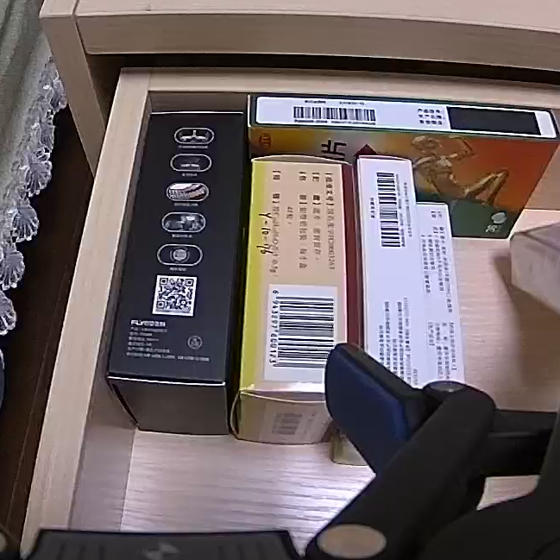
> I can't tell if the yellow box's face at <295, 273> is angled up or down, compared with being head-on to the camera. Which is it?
up
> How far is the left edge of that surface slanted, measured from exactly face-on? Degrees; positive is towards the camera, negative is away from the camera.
5
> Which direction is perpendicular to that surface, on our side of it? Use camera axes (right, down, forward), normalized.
(0.05, -0.47, -0.88)
